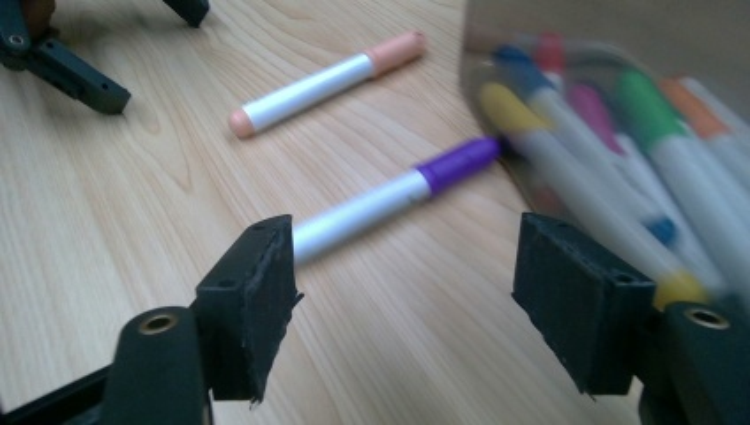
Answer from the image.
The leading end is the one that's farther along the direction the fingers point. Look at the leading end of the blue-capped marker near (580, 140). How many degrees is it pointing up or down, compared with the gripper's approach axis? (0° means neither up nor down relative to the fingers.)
34 deg up
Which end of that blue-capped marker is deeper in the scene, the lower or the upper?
Upper
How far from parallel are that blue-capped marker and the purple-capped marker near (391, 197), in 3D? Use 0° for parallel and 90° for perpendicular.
73 deg
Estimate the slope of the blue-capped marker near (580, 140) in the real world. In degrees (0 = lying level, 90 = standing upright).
4 deg
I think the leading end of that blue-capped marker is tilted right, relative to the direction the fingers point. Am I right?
No
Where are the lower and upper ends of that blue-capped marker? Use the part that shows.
(671, 244) and (498, 48)
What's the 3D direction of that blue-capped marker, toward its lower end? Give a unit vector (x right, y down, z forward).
(0.26, 0.76, -0.60)
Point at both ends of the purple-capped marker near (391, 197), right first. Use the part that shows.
(498, 144) and (288, 249)
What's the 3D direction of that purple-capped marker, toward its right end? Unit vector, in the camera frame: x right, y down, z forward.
(0.85, -0.43, 0.30)
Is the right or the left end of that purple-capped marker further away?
Right
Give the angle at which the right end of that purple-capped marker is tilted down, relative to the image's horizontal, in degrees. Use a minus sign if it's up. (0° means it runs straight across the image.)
-26
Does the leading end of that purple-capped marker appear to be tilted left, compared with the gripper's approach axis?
No
